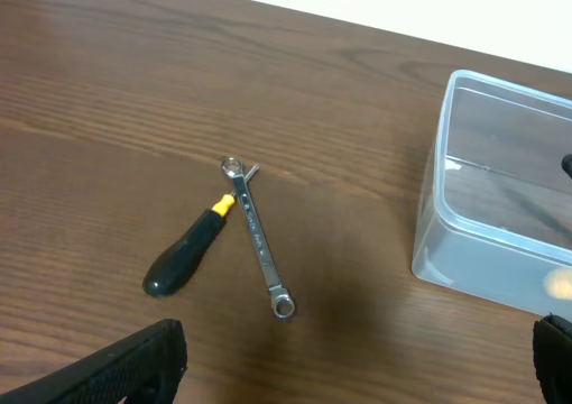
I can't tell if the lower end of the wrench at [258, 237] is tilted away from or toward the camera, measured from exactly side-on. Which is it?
Toward the camera
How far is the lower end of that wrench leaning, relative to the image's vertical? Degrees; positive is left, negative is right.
-19
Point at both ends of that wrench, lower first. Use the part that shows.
[286, 318] and [230, 156]
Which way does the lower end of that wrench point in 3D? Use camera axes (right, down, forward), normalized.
[0.31, 0.77, -0.55]
